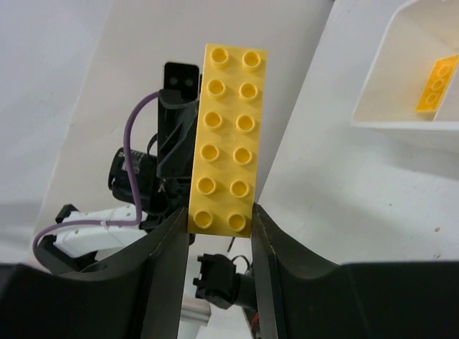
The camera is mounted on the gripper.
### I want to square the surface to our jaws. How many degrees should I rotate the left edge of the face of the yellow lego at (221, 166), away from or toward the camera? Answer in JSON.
{"turn": "away", "degrees": 1}

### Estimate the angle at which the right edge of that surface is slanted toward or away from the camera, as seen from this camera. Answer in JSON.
{"direction": "toward", "degrees": 1}

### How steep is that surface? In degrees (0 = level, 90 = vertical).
78 degrees

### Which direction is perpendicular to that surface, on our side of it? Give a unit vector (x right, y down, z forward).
[0.00, -0.05, -1.00]

